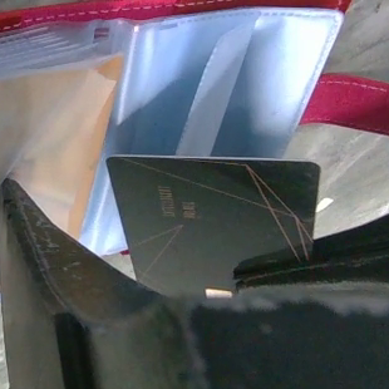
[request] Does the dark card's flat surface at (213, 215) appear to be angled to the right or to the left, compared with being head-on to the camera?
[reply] Left.
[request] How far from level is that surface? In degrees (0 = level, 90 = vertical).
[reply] 42 degrees.
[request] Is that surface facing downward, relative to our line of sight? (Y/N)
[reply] Y
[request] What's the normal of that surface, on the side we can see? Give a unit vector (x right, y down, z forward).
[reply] x=-0.16, y=0.69, z=-0.71
